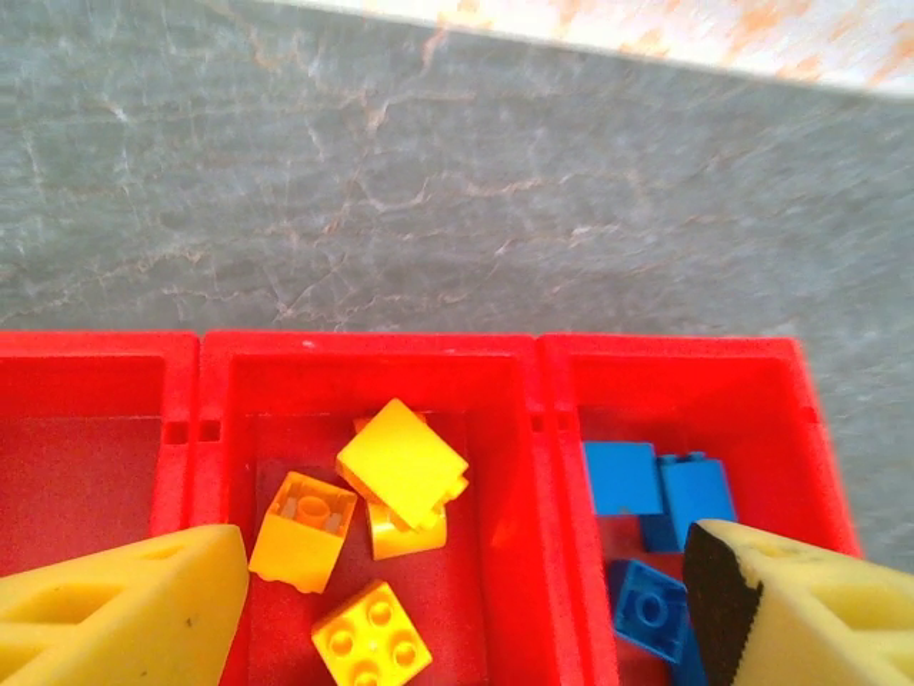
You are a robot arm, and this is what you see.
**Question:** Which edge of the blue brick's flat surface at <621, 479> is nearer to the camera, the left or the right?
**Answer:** Left

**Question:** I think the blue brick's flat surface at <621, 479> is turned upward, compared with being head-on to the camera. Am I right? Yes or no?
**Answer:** Yes

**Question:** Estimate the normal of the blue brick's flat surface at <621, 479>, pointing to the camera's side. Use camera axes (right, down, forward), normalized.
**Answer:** [0.23, -0.34, -0.91]

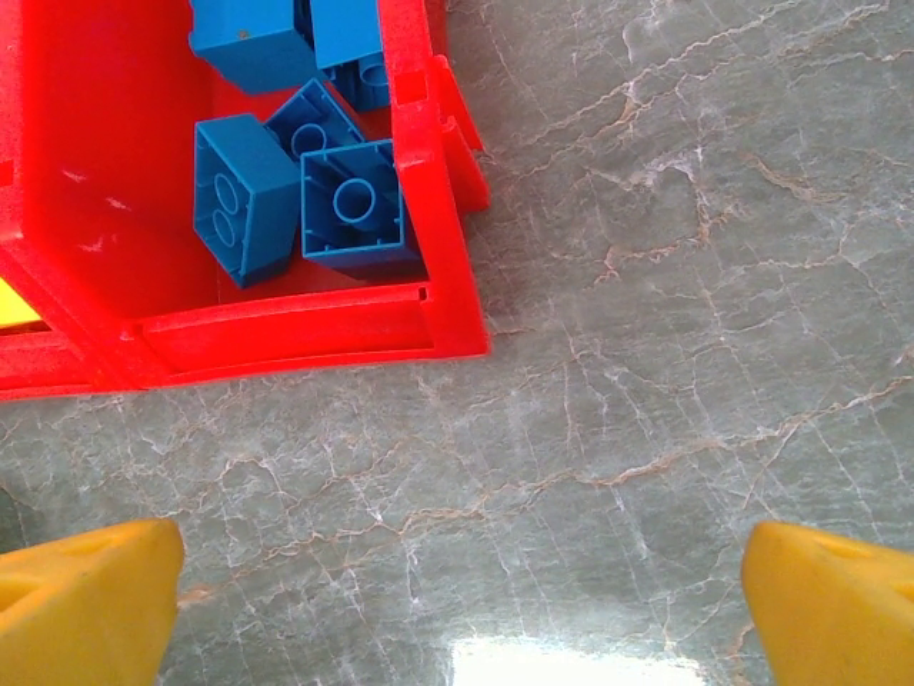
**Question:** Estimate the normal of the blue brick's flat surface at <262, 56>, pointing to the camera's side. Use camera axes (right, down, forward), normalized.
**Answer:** [0.03, 0.99, -0.14]

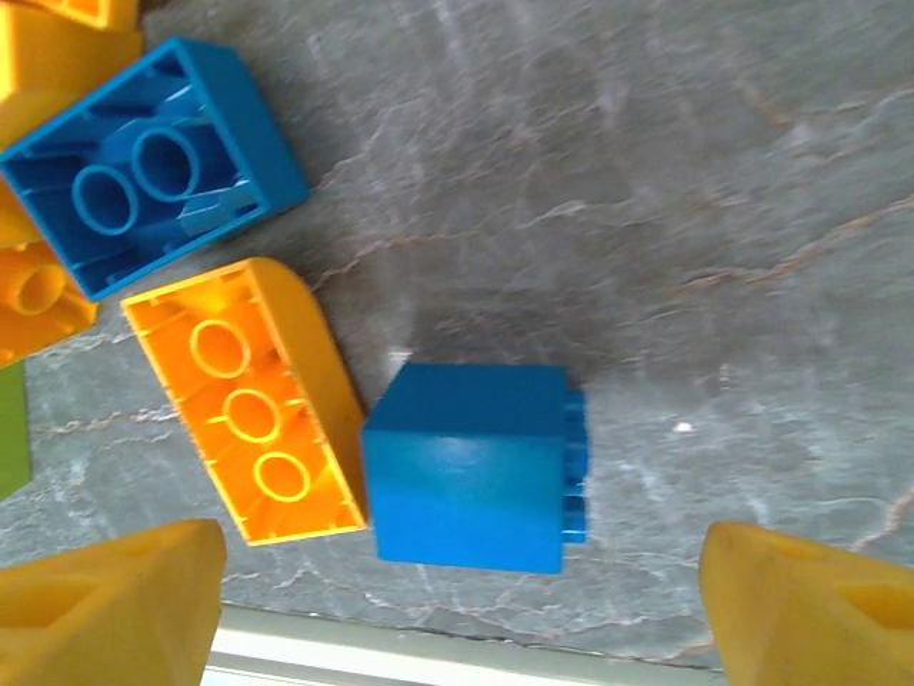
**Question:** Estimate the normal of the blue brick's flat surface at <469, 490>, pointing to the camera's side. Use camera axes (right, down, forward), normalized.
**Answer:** [-0.17, 0.34, -0.92]

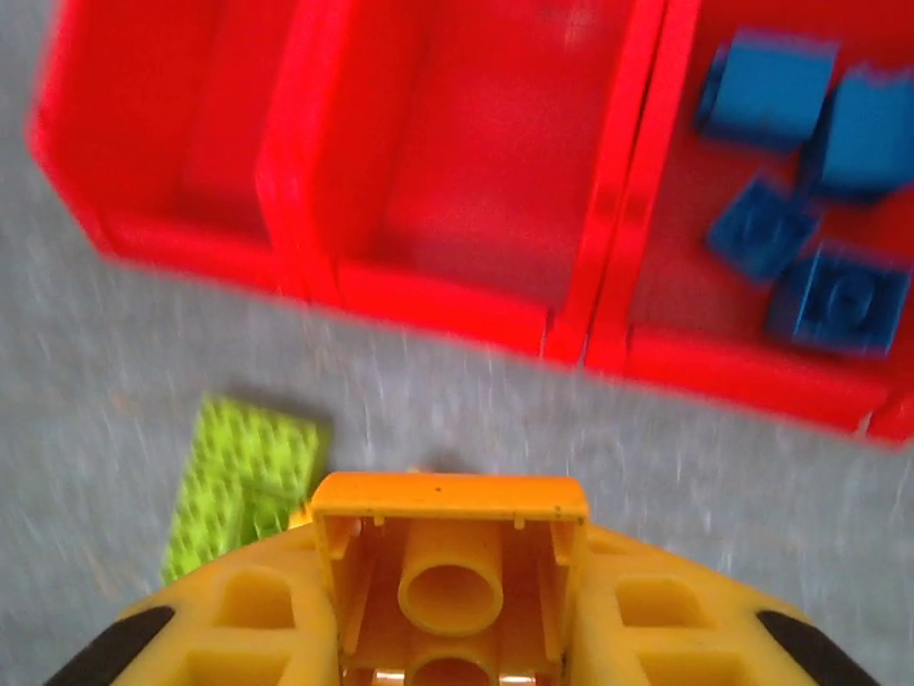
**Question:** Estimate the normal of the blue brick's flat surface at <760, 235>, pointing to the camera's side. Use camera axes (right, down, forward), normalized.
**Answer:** [-0.26, 0.03, -0.97]

